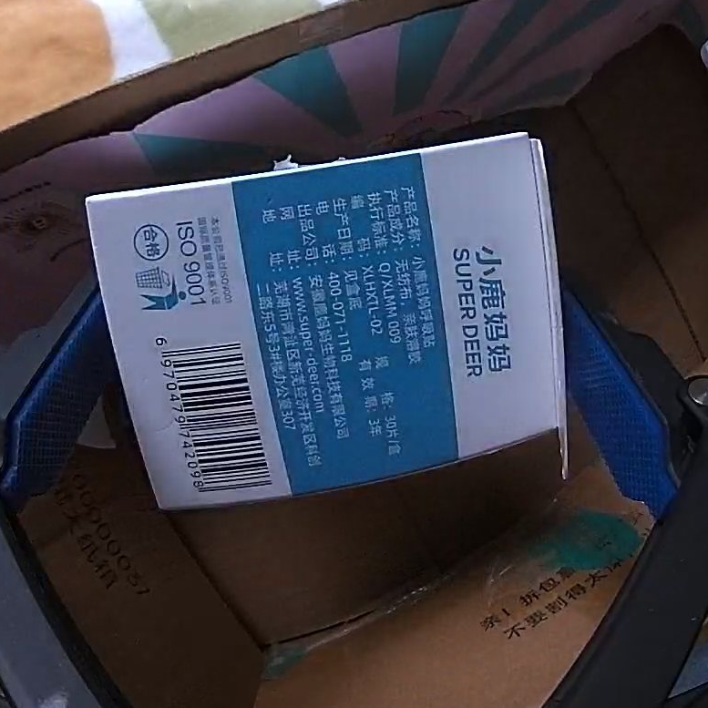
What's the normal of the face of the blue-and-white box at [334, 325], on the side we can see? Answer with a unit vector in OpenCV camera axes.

[0.14, 0.22, -0.96]

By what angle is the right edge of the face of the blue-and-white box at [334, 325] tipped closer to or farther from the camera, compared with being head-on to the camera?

farther by 6°

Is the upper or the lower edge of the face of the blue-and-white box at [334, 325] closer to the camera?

upper

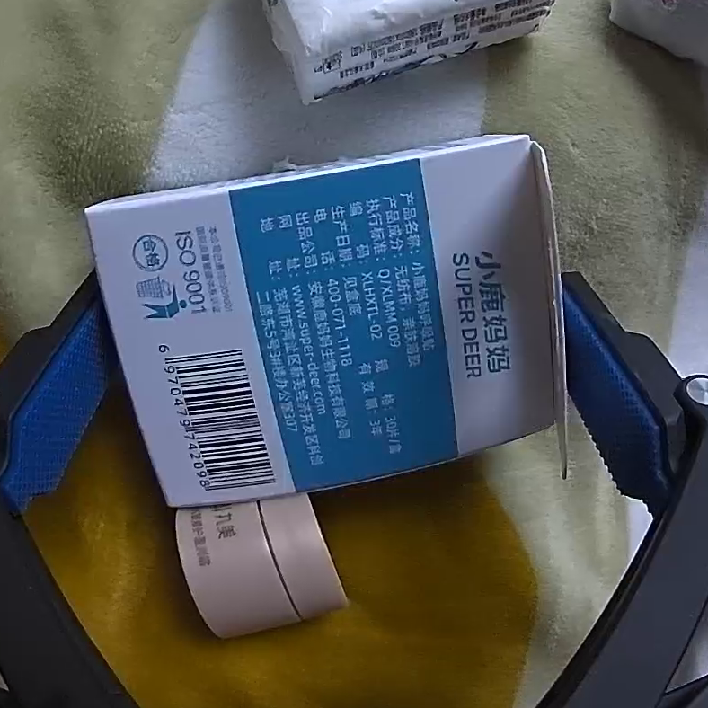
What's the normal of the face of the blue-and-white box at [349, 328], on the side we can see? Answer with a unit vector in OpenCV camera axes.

[0.11, 0.34, -0.93]

